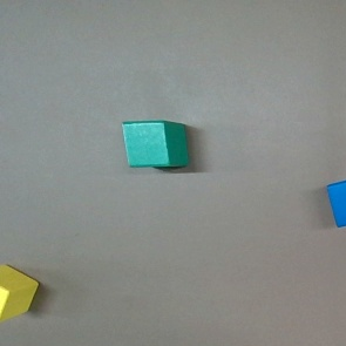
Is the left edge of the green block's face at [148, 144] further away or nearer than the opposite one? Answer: Further away
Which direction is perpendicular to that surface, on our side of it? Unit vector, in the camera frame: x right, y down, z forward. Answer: x=-0.45, y=0.03, z=-0.89
